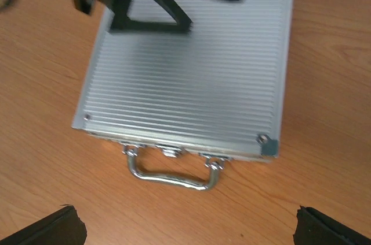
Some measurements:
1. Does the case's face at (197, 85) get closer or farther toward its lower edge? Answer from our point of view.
closer
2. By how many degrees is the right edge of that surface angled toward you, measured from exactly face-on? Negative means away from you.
7
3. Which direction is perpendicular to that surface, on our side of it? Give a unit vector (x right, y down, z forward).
(-0.16, -0.29, -0.94)
